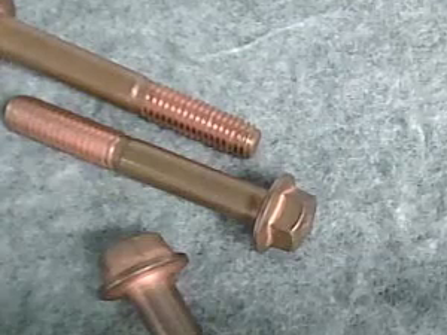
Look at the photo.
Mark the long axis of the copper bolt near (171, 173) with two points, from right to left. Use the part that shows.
(312, 227) and (4, 109)
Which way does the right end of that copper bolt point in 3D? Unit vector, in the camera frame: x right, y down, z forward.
[0.87, 0.33, -0.37]
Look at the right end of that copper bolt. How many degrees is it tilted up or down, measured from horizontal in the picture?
Down by 21°
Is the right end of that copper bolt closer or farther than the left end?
Closer
